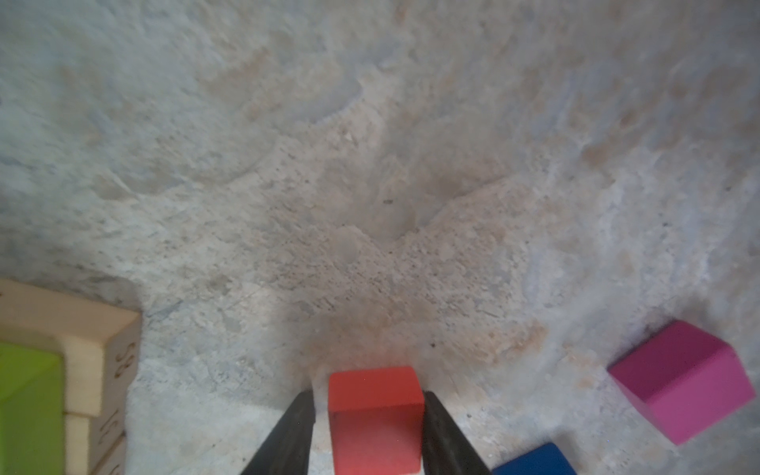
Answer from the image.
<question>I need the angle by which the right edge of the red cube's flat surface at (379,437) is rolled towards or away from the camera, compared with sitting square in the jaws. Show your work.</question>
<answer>Normal (right, down, forward): (0.13, 0.27, -0.95)
Line between the fingertips: (1.00, 0.00, 0.05)
Result: away from the camera by 5°</answer>
